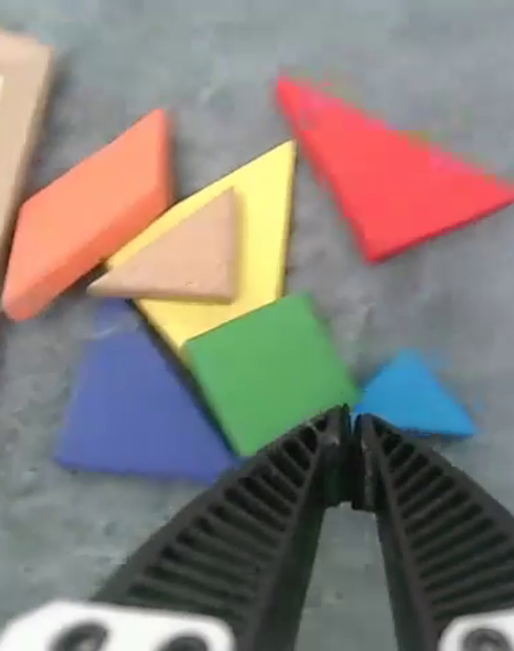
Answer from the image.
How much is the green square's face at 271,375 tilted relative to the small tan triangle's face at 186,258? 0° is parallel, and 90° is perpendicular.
4 deg
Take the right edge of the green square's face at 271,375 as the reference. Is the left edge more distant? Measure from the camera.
no
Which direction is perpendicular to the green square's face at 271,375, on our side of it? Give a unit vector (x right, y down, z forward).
[0.15, -0.20, -0.97]
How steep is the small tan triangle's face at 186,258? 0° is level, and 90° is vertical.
4 deg
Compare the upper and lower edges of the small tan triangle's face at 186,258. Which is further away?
upper
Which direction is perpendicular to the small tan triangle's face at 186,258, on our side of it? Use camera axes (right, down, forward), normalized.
[0.13, -0.26, -0.96]
